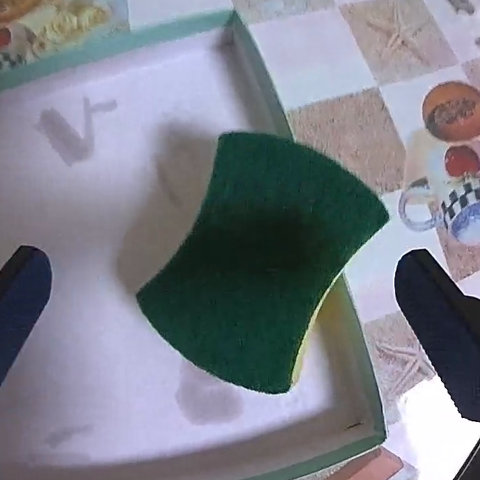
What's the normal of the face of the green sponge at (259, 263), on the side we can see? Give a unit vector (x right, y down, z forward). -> [-0.34, -0.05, -0.94]
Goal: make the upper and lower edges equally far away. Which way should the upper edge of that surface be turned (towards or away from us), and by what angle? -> 0 degrees
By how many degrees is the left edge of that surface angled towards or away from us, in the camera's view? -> 17 degrees away from us
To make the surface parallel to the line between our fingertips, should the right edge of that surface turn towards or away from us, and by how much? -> turn it 23 degrees away from us
